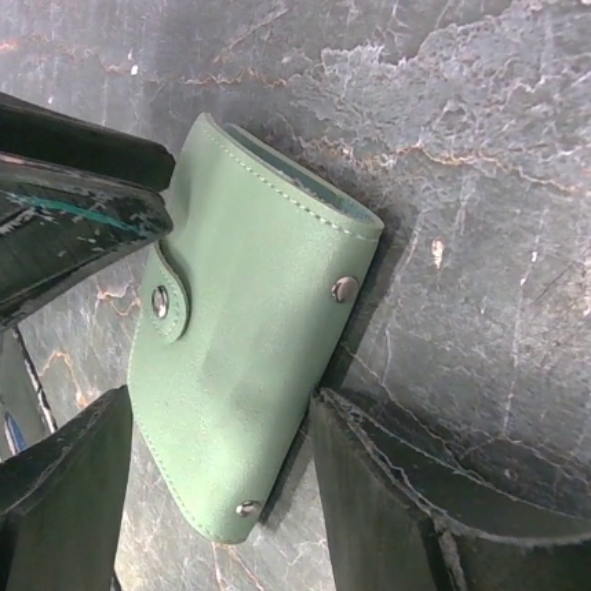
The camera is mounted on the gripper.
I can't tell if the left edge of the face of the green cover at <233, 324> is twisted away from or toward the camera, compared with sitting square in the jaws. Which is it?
Away.
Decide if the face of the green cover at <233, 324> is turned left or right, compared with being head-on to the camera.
Left.
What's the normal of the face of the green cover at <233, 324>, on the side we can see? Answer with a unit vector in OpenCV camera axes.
[-0.72, 0.03, -0.70]
